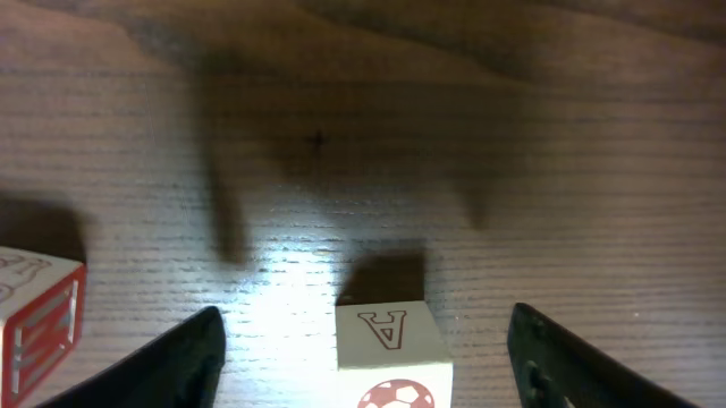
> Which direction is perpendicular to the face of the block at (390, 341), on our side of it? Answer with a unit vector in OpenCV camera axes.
[-0.03, -0.96, -0.29]
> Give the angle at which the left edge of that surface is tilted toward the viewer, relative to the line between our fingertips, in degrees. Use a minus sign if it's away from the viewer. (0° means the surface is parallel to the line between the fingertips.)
-2
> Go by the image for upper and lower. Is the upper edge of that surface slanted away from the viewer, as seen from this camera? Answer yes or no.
yes
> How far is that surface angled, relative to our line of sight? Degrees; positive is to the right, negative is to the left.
0
